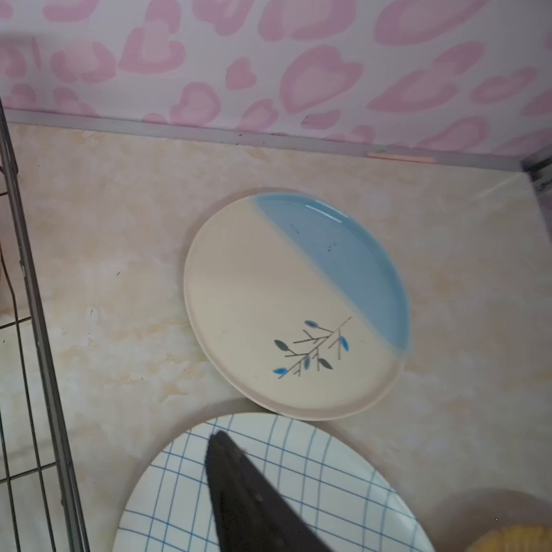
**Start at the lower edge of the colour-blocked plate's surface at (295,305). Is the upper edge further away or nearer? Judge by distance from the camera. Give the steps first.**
Normal (right, down, forward): [0.41, -0.31, -0.86]
Result: Further away.

